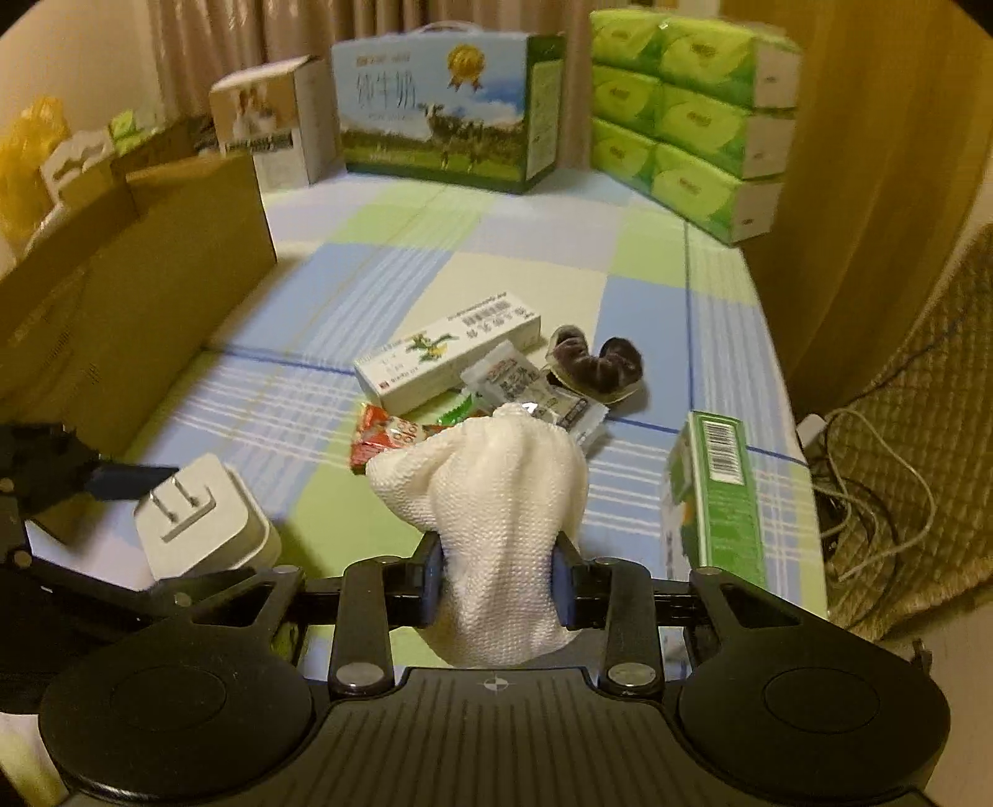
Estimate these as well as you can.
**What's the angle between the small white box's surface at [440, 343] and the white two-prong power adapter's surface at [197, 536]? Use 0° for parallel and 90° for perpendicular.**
1 degree

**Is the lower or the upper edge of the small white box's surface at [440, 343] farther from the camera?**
Upper

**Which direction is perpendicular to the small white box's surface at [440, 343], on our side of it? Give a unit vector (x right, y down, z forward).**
(0.01, -0.66, -0.75)

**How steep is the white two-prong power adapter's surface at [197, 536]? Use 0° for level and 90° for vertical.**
1 degree

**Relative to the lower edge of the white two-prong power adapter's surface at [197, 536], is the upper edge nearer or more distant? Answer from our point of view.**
More distant

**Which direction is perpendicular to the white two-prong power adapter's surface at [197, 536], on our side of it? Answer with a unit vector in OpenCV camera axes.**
(0.02, -0.67, -0.74)

